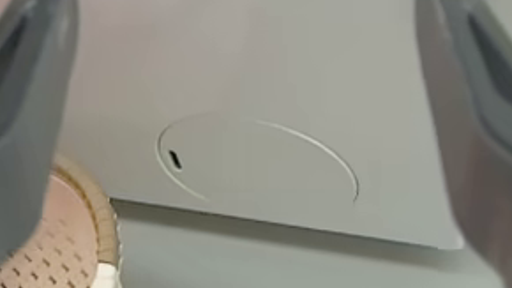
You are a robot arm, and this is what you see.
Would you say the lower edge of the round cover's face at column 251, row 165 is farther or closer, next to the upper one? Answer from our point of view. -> farther
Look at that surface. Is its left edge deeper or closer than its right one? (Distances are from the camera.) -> deeper
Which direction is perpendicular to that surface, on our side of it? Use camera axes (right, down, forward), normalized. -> (-0.20, 0.83, -0.53)
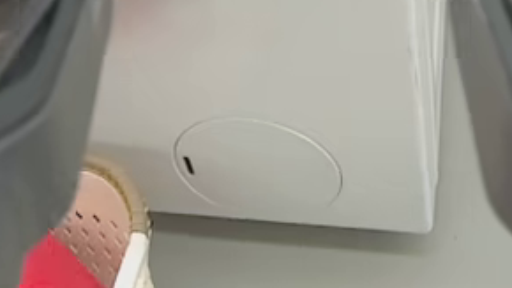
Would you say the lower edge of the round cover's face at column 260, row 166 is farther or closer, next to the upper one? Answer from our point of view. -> farther
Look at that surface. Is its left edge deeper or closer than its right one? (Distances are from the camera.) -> deeper
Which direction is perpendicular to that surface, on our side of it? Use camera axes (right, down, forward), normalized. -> (-0.17, 0.78, -0.61)
